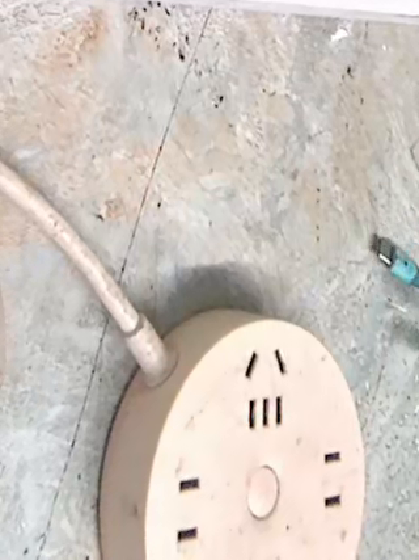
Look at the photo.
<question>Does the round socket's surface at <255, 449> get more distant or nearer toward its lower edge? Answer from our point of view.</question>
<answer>More distant</answer>
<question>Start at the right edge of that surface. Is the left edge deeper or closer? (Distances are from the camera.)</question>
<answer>Closer</answer>
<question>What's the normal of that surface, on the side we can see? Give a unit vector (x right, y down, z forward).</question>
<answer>[0.60, 0.08, -0.79]</answer>
